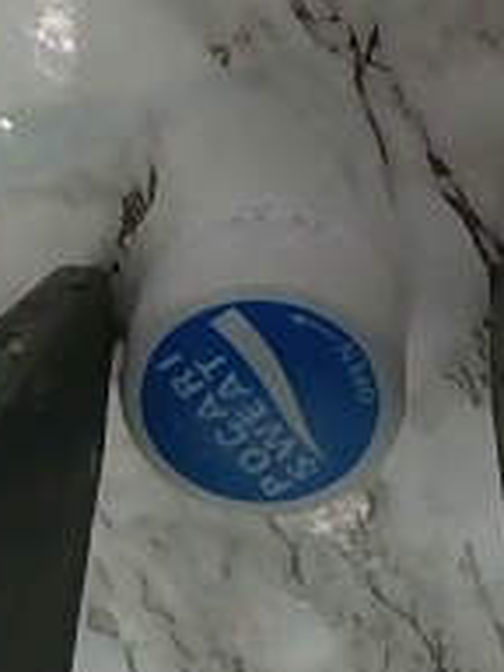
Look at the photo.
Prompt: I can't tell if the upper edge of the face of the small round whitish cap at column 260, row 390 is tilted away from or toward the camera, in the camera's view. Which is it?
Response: toward

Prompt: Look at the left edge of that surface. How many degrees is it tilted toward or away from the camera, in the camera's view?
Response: away by 3°

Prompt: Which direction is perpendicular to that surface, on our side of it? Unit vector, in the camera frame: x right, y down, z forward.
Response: (-0.04, 0.53, -0.84)

